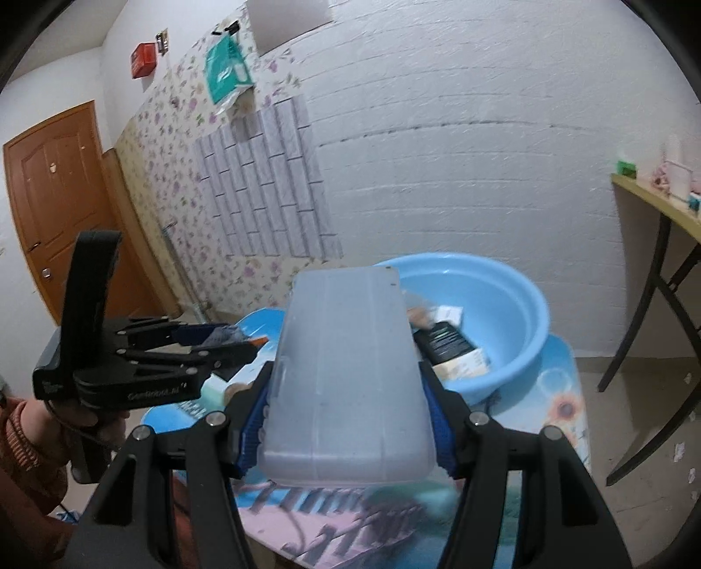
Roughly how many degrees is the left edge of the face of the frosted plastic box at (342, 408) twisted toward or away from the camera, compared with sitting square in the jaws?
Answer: 1 degree away.
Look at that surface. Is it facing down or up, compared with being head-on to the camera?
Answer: Up.
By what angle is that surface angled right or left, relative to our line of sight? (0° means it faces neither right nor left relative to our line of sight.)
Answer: 2 degrees left.
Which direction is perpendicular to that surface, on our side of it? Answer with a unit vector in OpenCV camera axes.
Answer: (-0.01, -0.81, -0.58)
